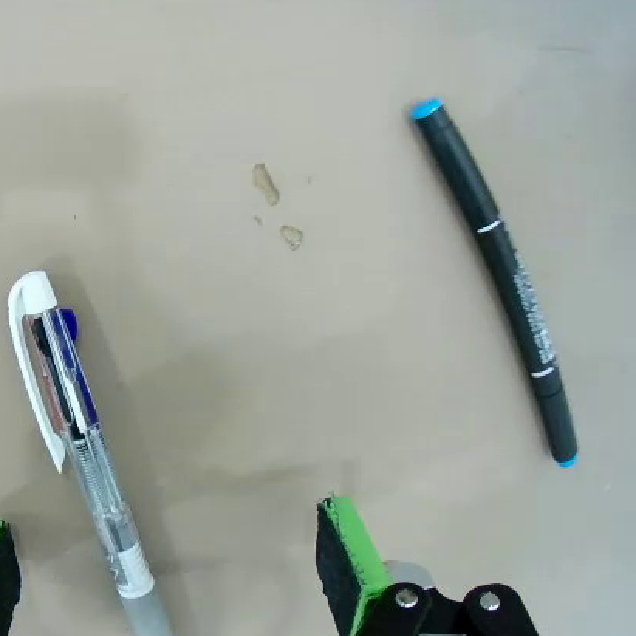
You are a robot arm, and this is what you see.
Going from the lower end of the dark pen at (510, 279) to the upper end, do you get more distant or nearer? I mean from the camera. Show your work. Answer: Ends: upper (424, 102); lower (568, 467)
Axis, lower to upper (right, down, forward): [-0.49, -0.78, -0.39]
Result: nearer
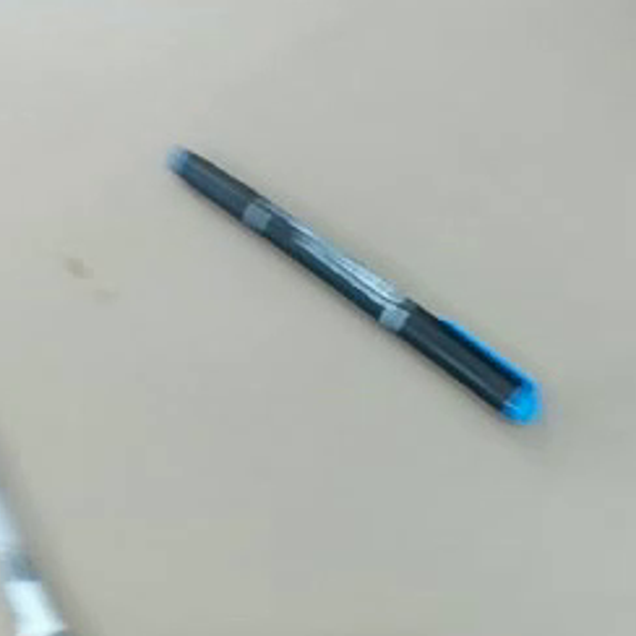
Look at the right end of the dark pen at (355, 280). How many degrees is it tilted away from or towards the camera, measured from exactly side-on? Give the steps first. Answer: Ends: right (536, 413); left (171, 154)
Axis, left to right (right, down, forward): [0.77, 0.57, -0.29]
Result: 17° towards the camera
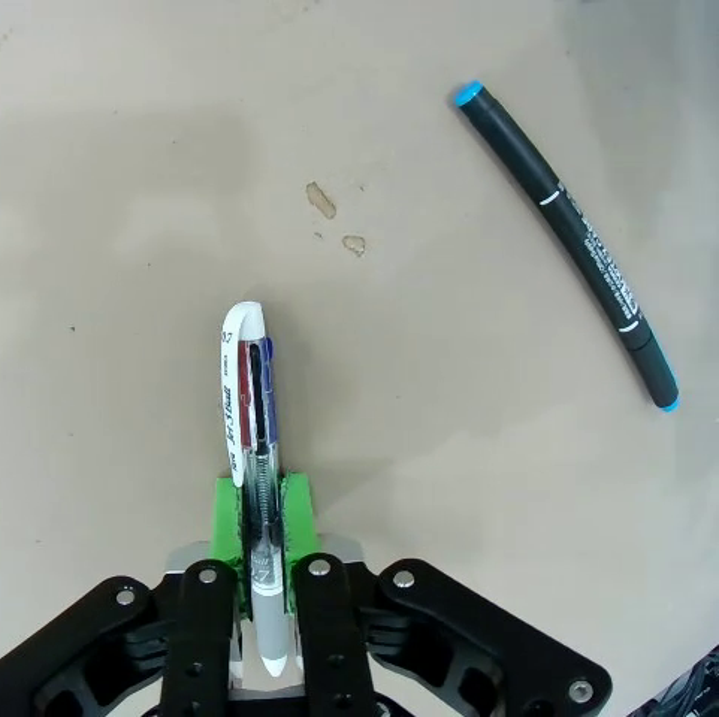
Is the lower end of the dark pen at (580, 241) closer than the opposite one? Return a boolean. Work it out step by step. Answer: Ends: lower (673, 410); upper (463, 88)
Axis, upper to lower (right, down, forward): [0.66, 0.63, 0.41]
Result: false
